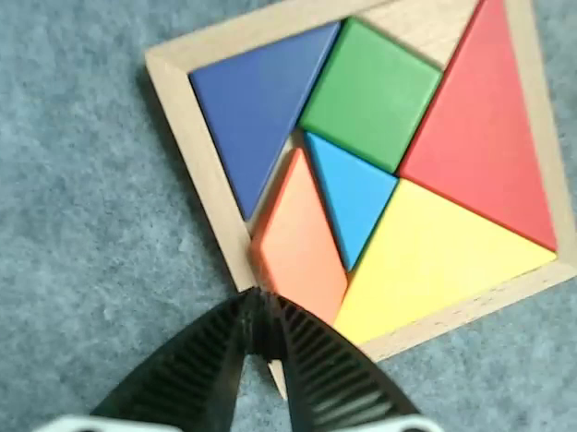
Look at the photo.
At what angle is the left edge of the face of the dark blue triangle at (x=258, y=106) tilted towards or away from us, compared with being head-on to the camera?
Towards by 4°

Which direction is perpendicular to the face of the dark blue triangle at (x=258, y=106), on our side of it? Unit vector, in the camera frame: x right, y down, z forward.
[0.15, 0.13, -0.98]

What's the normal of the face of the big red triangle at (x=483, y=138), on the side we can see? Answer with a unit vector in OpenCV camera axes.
[0.16, 0.14, -0.98]

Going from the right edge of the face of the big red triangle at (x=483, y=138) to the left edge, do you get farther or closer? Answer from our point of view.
Closer

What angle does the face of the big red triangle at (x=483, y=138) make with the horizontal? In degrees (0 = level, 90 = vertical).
1°

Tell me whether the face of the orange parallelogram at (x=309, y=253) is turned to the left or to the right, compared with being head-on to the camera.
Right

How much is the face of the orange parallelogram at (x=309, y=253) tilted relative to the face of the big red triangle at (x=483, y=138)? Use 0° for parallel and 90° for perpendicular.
5°

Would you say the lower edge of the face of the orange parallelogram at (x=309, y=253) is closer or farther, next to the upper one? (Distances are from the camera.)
Farther

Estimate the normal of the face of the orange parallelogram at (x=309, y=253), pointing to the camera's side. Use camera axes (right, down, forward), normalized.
[0.23, 0.11, -0.97]

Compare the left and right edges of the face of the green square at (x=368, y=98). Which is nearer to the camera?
Left

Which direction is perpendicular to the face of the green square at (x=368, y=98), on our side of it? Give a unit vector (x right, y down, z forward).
[0.15, 0.13, -0.98]

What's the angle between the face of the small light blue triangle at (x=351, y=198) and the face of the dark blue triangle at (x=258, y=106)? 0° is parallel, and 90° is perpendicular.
0°

